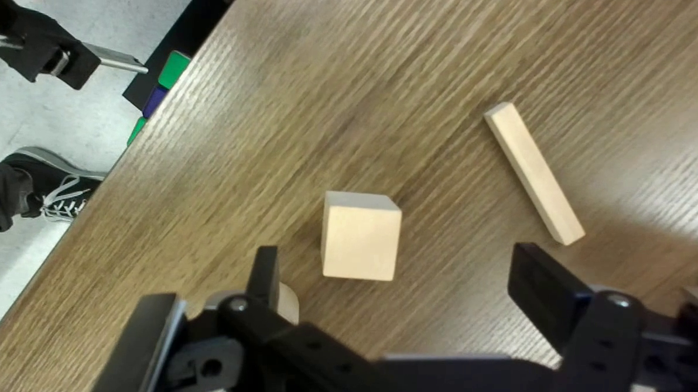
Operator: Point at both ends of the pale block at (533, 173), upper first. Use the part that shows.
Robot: (496, 105) and (571, 243)
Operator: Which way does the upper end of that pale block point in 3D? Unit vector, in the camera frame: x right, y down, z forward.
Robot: [-0.54, -0.81, -0.22]
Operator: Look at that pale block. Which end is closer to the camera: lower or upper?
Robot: the upper end
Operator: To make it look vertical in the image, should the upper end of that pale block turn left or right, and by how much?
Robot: turn it 29 degrees right
